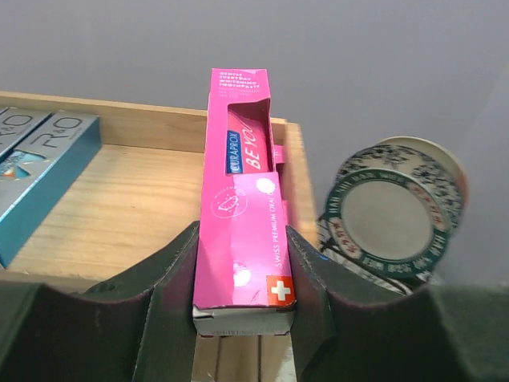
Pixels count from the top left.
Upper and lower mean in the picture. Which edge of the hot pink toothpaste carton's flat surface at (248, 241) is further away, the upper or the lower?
Upper.
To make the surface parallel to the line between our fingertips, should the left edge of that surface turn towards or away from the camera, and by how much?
0°.
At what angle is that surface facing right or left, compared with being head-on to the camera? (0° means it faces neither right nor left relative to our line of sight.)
1° right.
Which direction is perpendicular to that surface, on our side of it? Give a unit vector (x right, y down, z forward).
[0.02, -0.64, -0.77]
